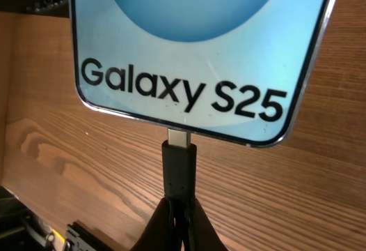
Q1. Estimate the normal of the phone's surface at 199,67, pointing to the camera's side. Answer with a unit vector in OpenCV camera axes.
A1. x=-0.31, y=0.29, z=-0.91

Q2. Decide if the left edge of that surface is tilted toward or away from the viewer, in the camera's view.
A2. away

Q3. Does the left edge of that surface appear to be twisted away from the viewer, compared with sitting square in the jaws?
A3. yes

